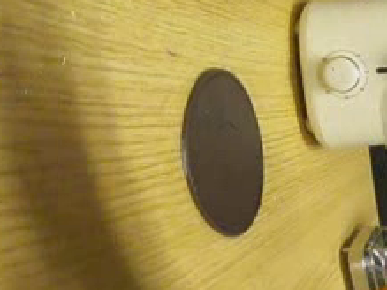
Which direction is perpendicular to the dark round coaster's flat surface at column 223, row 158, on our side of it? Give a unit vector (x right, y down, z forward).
[0.87, -0.04, -0.50]
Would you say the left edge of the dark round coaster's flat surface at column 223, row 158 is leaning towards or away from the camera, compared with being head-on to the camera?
Towards the camera.
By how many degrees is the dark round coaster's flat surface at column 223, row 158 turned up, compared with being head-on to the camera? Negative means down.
5
